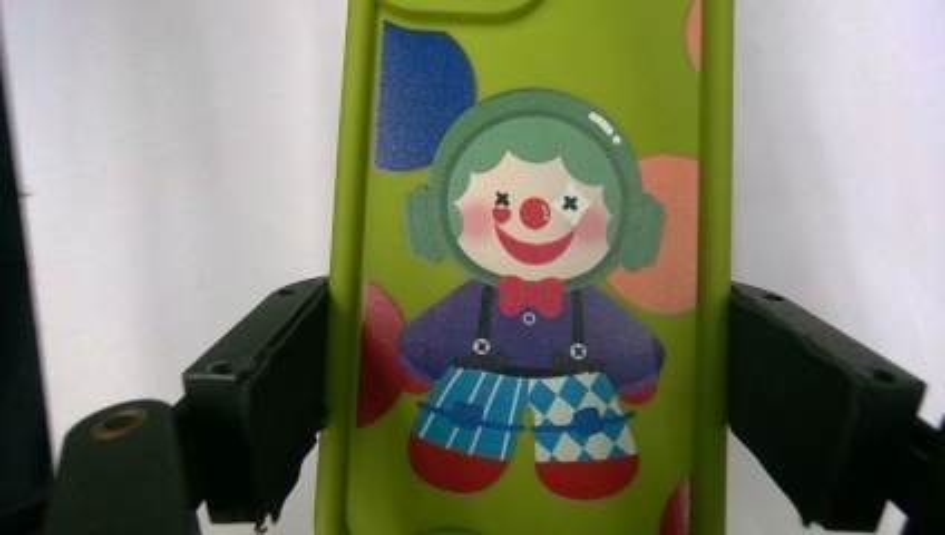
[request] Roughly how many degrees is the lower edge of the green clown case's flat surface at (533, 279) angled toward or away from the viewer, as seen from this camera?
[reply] 3° toward
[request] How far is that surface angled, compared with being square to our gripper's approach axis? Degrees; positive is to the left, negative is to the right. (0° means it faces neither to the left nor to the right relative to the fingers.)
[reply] 2
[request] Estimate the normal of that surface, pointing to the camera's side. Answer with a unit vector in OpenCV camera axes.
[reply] x=-0.03, y=-0.08, z=-1.00
